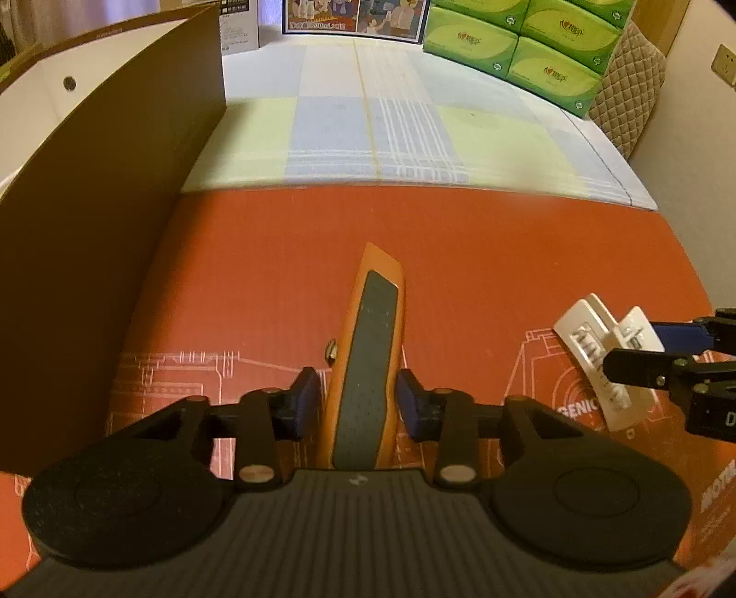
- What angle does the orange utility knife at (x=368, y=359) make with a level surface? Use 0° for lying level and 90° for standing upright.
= 8 degrees
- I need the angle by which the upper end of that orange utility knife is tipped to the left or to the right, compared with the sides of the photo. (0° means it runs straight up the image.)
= to the right by 7 degrees
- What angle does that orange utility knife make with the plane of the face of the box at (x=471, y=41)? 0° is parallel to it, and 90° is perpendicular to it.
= 70 degrees
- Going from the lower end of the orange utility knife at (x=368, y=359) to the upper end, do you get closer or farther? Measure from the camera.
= farther
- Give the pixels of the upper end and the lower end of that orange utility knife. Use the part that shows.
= (x=382, y=244) and (x=352, y=472)
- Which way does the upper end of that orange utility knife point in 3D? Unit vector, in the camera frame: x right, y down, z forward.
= x=0.11, y=-0.78, z=0.62
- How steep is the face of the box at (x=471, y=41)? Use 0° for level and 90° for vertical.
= 90 degrees
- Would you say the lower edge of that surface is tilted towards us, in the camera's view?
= no
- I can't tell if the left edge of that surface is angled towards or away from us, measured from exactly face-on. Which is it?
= away from us
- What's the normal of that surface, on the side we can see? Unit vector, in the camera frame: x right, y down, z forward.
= x=-0.43, y=0.76, z=-0.48
